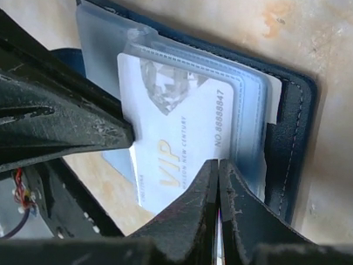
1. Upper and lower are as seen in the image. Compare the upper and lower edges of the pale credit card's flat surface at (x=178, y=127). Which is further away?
The lower edge.
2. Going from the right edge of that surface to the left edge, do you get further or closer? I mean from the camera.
Further.
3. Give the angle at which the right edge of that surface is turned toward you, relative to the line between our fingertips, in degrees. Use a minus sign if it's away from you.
30
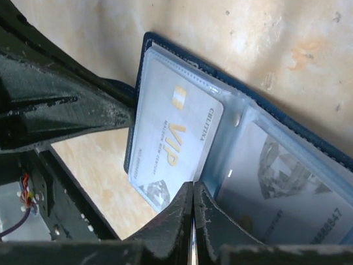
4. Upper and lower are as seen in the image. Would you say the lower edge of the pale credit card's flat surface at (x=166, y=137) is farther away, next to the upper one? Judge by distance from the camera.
Yes.
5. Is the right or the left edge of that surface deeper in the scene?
The left edge.
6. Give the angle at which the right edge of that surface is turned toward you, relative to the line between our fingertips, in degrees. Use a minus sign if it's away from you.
43
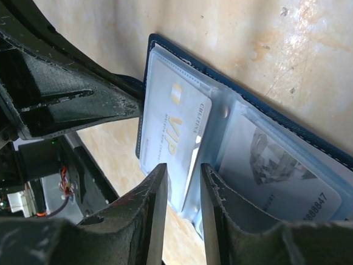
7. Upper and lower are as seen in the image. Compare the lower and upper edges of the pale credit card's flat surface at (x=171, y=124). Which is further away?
The lower edge.
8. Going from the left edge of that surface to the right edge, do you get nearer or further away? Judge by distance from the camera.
Nearer.
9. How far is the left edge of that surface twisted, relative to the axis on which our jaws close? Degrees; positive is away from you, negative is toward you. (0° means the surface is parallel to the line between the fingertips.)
52
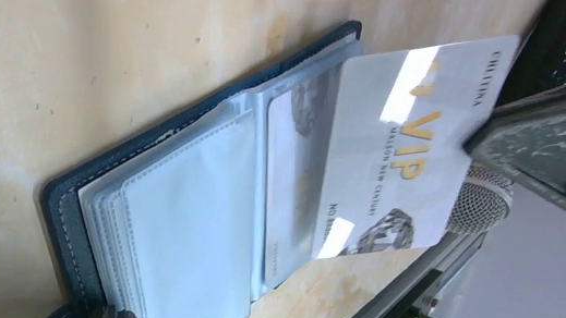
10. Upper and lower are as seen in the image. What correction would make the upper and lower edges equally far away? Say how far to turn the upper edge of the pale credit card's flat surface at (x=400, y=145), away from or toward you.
Turn it 29° away from me.
